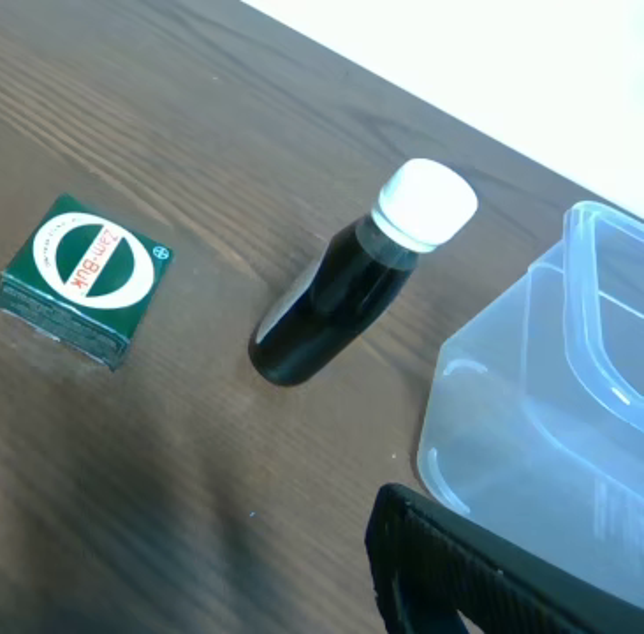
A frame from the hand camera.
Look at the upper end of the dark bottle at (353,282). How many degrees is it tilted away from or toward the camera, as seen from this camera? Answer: toward by 31 deg
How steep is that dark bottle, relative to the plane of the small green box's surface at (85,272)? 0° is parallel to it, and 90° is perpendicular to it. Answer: 85 deg
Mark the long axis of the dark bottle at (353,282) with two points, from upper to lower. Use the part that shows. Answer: (458,175) and (262,374)
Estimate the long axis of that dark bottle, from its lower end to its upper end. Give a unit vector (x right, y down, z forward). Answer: (0.57, -0.61, -0.56)
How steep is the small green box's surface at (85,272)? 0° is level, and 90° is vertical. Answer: 1 deg
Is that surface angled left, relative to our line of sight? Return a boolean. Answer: false
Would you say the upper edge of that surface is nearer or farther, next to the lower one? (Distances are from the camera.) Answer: farther
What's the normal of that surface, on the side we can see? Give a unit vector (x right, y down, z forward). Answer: (0.54, -0.56, -0.63)
